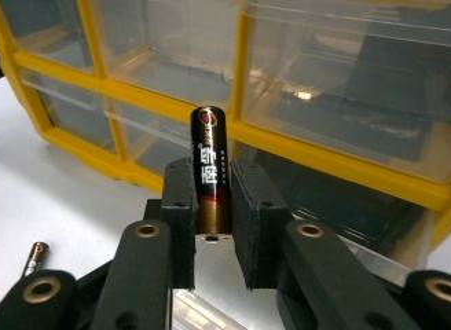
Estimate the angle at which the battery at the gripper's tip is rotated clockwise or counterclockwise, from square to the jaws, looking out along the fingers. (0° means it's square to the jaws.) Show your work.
Ends: upper x=206, y=106; lower x=215, y=239
Axis, lower to upper (right, down, forward): [-0.08, -0.91, 0.40]
Fingers: [-0.13, -0.31, 0.94]
Result: 3° CCW
